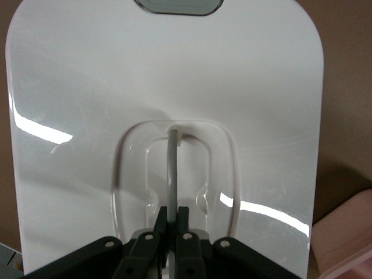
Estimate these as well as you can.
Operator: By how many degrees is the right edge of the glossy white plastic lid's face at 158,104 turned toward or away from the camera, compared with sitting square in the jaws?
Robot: 4 deg away
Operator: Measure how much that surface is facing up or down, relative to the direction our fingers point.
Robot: 4 deg down
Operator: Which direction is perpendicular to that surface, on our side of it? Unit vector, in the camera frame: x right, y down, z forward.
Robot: x=0.06, y=0.15, z=-0.99
